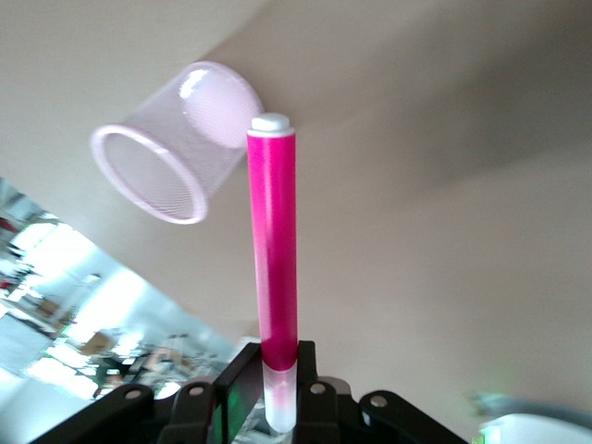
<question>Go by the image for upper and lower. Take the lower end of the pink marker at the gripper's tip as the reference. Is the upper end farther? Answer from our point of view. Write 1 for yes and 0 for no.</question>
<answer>0</answer>
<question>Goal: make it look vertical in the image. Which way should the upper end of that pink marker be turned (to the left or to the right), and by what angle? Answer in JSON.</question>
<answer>{"turn": "right", "degrees": 2}</answer>
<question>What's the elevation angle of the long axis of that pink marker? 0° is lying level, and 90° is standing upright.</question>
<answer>25°</answer>
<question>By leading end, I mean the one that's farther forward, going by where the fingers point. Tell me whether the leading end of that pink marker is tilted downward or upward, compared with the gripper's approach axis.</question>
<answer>Down</answer>
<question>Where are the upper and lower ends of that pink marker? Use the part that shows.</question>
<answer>(270, 113) and (281, 432)</answer>
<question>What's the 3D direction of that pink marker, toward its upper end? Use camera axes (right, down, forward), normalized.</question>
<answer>[0.00, -0.90, -0.43]</answer>
